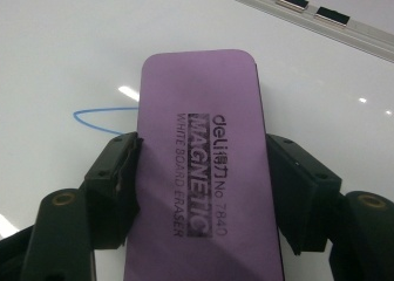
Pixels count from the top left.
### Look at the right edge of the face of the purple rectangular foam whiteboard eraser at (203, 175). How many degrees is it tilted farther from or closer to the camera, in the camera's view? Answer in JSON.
{"direction": "closer", "degrees": 1}

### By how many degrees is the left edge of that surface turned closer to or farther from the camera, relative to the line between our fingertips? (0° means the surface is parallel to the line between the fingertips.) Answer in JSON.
{"direction": "farther", "degrees": 8}

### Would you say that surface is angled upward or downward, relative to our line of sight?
up

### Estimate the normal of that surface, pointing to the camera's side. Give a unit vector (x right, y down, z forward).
[-0.04, -0.32, -0.95]

